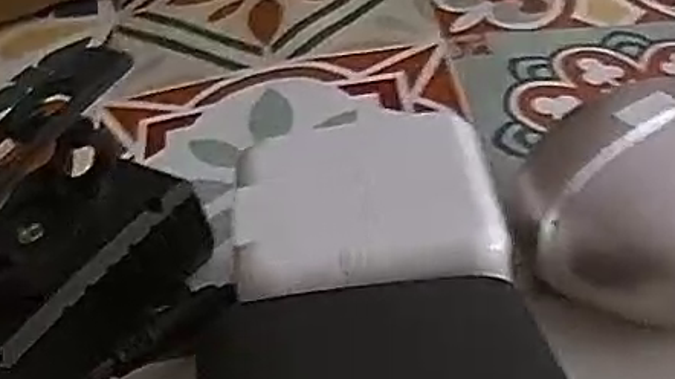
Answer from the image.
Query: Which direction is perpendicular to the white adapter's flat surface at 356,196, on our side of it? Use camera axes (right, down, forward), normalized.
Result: [-0.12, -0.77, -0.63]
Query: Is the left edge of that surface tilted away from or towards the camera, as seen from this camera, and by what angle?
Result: Away by 9 deg
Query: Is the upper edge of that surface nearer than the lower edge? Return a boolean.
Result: False
